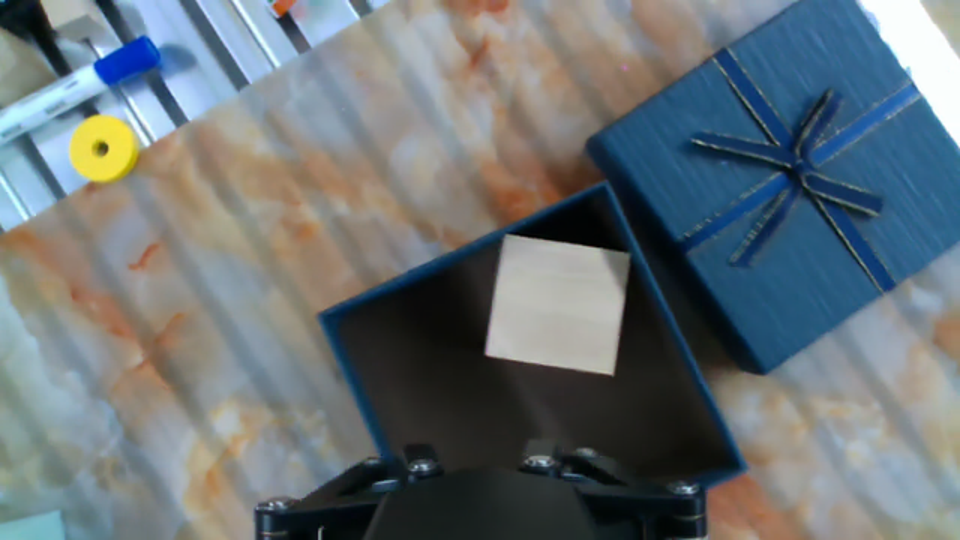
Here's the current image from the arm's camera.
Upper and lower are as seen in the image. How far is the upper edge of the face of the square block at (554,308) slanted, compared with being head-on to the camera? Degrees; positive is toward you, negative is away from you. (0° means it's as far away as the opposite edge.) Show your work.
Normal (right, down, forward): [-0.02, -0.07, -1.00]
Result: -1
